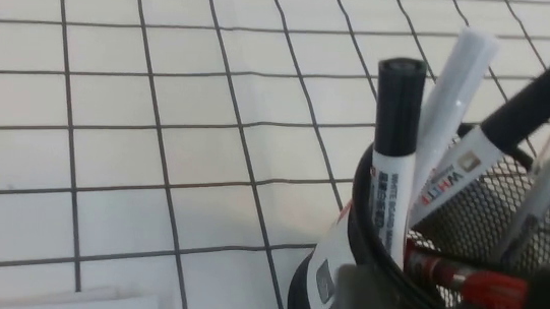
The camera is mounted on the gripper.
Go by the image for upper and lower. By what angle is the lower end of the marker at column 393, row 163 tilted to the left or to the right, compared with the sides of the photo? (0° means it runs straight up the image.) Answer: Left by 5 degrees.
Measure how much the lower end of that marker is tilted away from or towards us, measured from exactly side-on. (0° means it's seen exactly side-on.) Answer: Away by 29 degrees.
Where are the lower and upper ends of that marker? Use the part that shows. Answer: column 384, row 265 and column 403, row 58
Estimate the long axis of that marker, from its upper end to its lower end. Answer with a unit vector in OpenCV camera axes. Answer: x=0.02, y=0.89, z=0.46
